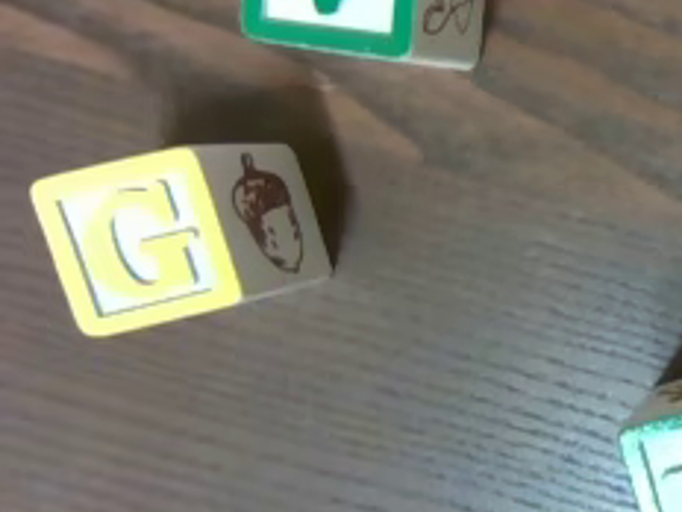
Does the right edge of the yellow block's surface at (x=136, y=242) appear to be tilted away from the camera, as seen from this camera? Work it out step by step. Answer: Normal (right, down, forward): [-0.48, 0.11, -0.87]
Result: nope
